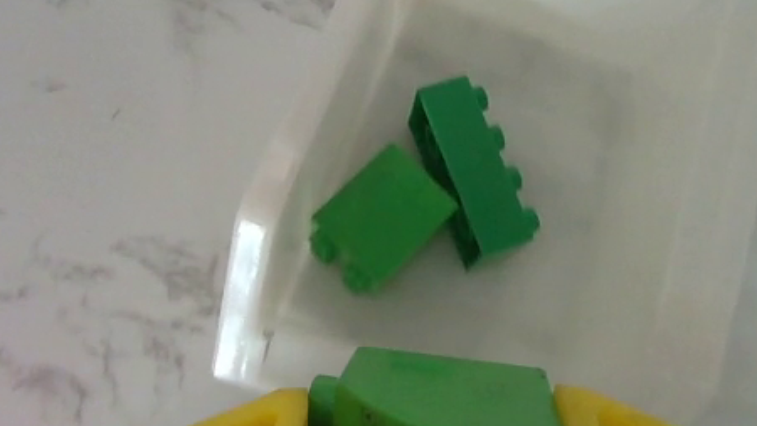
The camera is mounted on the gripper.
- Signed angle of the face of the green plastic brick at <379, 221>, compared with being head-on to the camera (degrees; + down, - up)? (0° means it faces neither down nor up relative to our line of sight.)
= -14
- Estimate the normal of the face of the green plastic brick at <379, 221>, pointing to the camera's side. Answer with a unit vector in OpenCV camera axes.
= [0.07, -0.26, -0.96]
